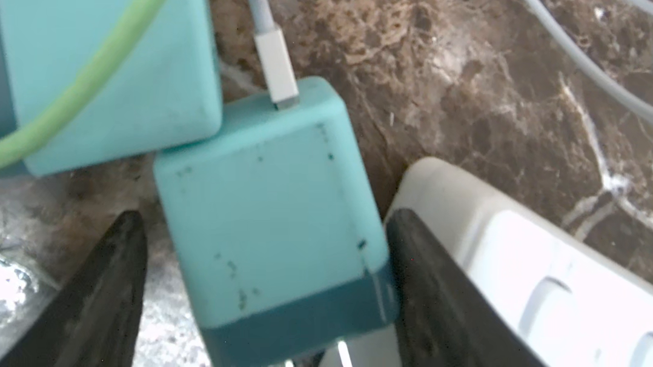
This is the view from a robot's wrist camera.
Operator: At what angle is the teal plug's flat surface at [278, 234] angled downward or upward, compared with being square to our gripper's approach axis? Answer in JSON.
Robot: {"direction": "up", "degrees": 28}
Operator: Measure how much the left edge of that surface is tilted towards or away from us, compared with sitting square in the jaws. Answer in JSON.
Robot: {"direction": "towards", "degrees": 4}
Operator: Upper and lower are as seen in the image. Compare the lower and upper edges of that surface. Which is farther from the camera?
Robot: The lower edge.
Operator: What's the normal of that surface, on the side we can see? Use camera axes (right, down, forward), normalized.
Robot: x=0.21, y=0.36, z=-0.91
